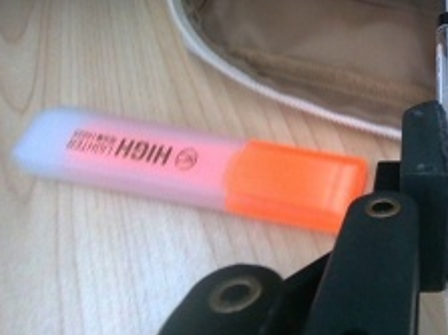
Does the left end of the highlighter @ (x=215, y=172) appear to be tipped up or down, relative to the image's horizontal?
up
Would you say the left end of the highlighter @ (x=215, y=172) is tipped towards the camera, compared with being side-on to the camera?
no
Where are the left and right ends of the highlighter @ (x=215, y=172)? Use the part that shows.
(x=19, y=137) and (x=362, y=199)
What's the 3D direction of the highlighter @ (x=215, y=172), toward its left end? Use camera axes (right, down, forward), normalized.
(-0.83, -0.18, 0.52)
